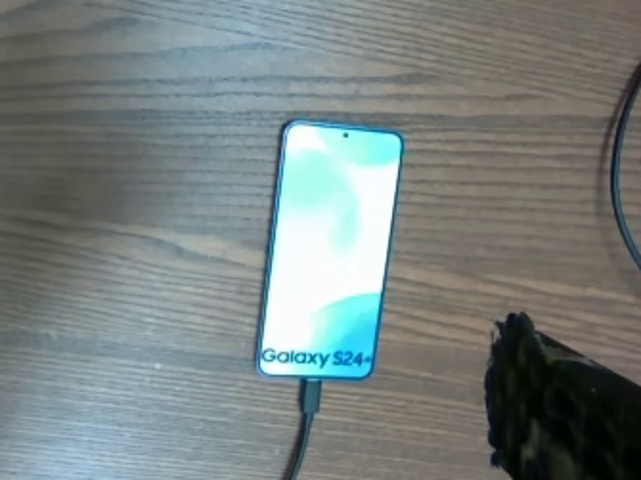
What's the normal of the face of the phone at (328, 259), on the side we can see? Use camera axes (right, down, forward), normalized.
(0.28, 0.26, -0.92)
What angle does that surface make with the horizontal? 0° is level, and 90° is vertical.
2°.
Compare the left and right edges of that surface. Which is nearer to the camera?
Left.
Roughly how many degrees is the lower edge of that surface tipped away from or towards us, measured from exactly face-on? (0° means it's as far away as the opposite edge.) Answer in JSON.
{"direction": "away", "degrees": 18}
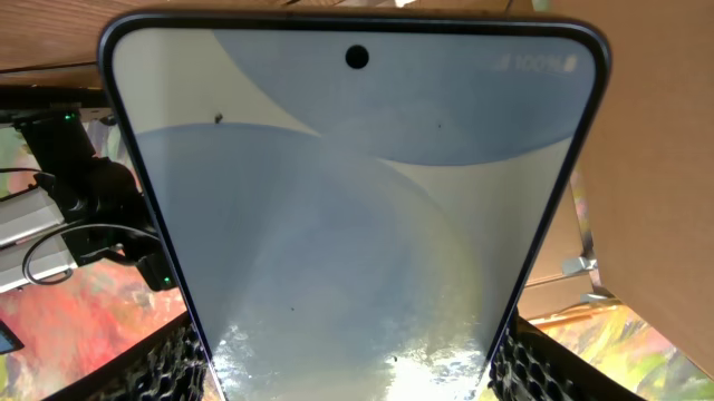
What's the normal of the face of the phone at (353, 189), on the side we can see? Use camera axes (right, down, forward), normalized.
(0.00, 0.52, -0.85)
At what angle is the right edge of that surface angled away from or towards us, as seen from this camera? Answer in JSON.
{"direction": "towards", "degrees": 1}
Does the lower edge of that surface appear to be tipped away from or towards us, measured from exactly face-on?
Away.
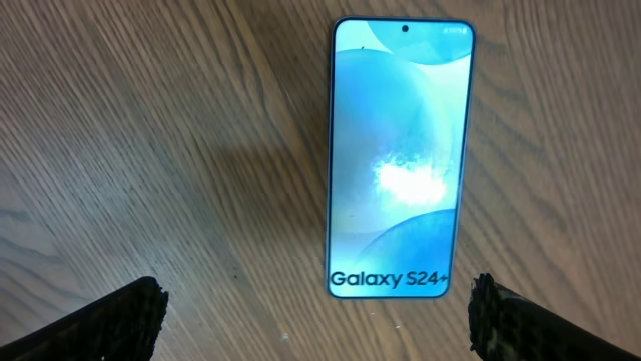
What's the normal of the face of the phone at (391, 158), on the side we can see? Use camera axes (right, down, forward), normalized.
(0.03, 0.20, -0.98)
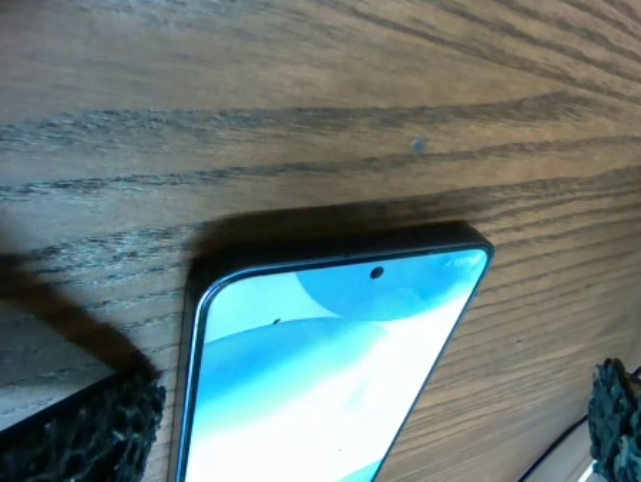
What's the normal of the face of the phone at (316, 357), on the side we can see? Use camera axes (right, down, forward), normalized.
(0.39, 0.60, -0.70)
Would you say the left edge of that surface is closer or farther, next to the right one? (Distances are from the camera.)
Closer.
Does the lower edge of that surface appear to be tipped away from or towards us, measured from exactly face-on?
Away.
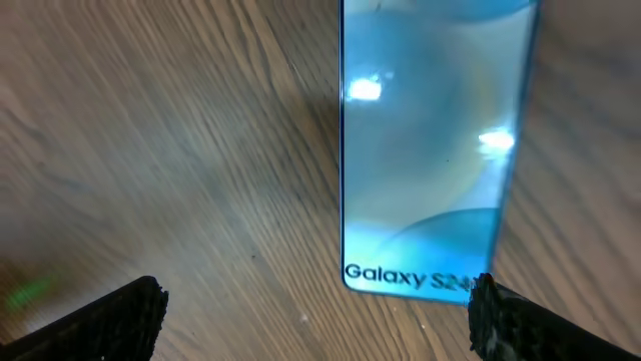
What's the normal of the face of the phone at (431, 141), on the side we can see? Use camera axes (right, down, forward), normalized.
(-0.23, 0.34, -0.91)
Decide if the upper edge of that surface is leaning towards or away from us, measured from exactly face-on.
Towards.
